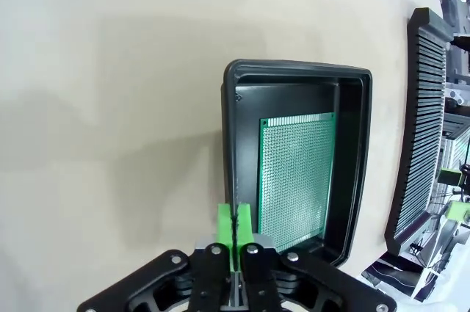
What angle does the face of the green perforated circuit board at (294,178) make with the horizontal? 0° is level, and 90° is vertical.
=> 3°
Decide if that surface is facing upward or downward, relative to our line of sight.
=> down
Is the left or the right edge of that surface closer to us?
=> left
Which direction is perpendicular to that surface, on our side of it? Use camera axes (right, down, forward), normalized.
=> [0.45, 0.27, -0.85]
